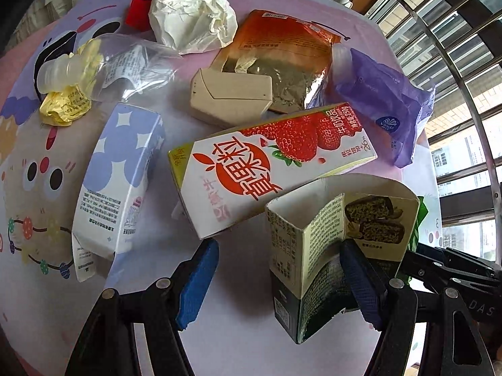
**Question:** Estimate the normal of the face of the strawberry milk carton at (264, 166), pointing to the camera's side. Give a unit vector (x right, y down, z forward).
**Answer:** (0.15, -0.24, -0.96)

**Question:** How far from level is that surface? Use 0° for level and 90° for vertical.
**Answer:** 3°

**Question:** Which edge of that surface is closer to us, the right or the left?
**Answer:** the left edge

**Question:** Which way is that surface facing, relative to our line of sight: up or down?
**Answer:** up

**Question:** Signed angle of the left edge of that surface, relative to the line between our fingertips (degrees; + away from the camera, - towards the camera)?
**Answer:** -15

